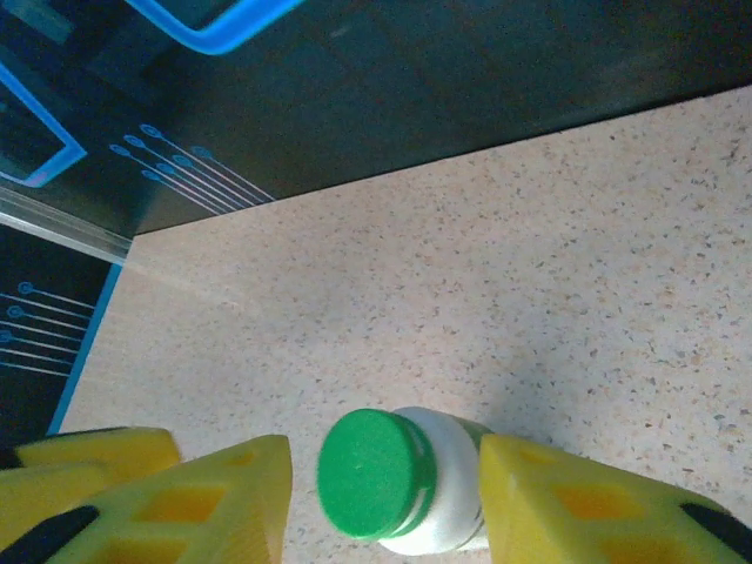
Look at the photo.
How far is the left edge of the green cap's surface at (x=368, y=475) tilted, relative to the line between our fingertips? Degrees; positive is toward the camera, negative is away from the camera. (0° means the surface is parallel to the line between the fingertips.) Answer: -35
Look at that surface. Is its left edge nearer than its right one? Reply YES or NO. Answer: NO
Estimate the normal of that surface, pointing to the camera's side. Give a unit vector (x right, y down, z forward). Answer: x=-0.58, y=-0.38, z=-0.72
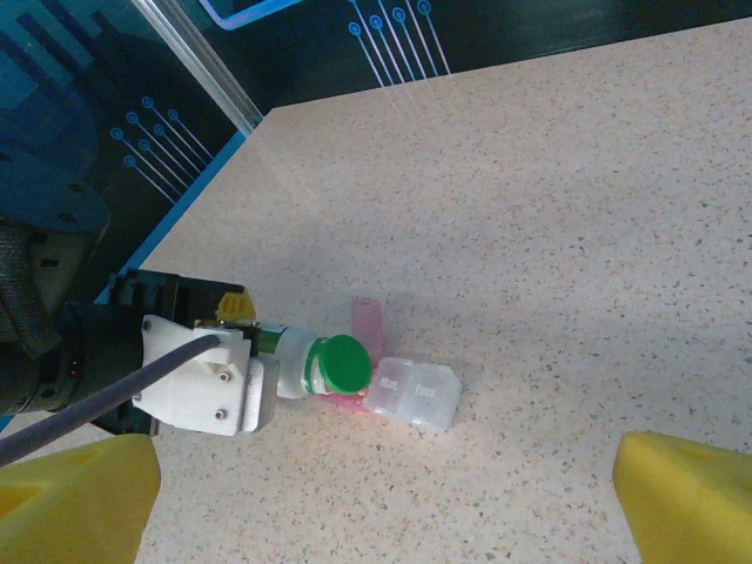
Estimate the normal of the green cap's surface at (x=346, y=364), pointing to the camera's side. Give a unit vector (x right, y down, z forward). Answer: x=0.59, y=-0.17, z=-0.79
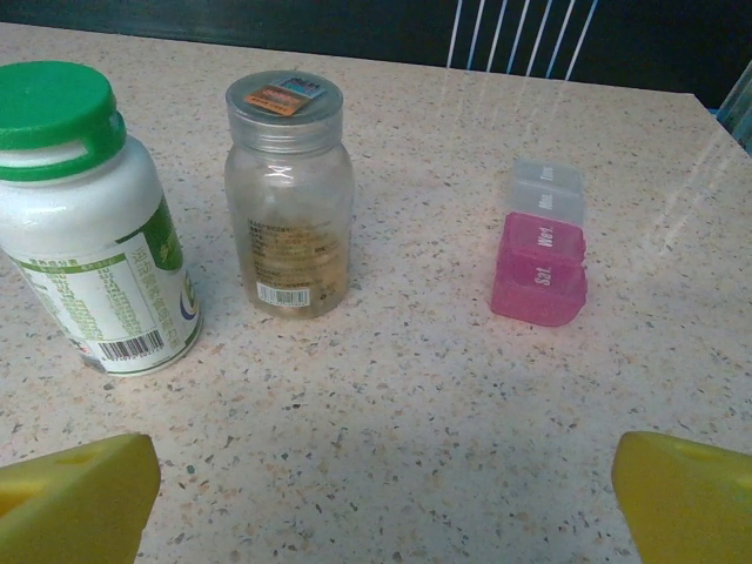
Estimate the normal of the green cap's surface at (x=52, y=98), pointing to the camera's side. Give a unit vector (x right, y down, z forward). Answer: x=0.11, y=-0.66, z=-0.75
